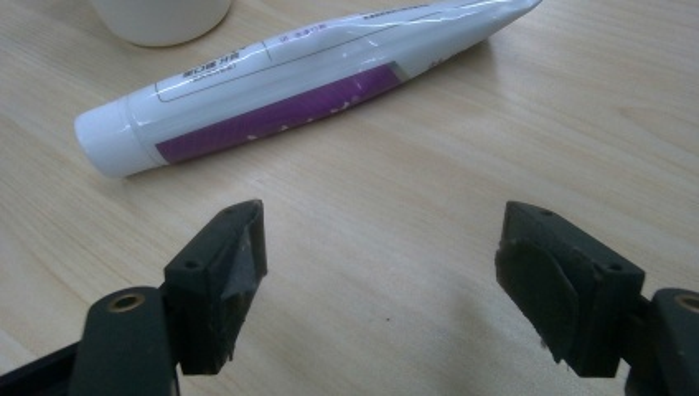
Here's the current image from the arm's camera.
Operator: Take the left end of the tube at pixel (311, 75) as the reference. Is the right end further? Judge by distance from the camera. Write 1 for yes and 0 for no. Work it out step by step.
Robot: Ends: right (540, 1); left (85, 150)
Axis, left to right (right, down, forward): x=0.92, y=-0.36, z=0.15
Result: 1
